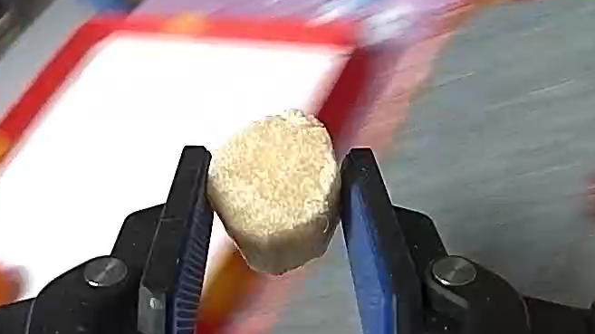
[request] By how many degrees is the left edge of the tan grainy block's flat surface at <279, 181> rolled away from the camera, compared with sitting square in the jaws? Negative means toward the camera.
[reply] 14
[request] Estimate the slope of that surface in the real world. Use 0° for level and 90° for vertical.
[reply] 22°.
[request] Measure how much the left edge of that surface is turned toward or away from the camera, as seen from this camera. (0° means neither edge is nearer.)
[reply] 14° away.
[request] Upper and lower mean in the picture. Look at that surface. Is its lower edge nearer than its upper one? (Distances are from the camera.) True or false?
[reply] True.
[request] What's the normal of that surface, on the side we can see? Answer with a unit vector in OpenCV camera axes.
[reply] [-0.20, -0.38, -0.90]
